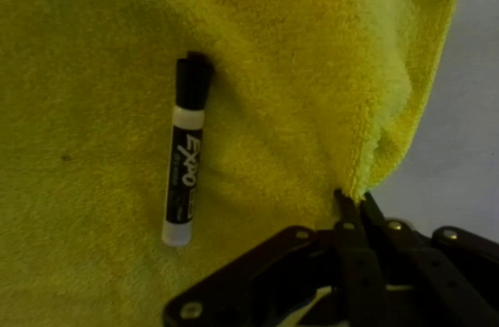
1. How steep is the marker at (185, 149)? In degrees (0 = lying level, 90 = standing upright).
9 degrees
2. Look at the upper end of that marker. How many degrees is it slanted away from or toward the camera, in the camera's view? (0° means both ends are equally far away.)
20 degrees toward the camera
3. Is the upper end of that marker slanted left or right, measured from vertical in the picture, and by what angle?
6 degrees right
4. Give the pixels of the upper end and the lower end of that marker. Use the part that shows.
(194, 52) and (175, 246)
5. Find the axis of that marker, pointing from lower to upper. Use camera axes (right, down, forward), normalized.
(0.15, -0.93, -0.33)
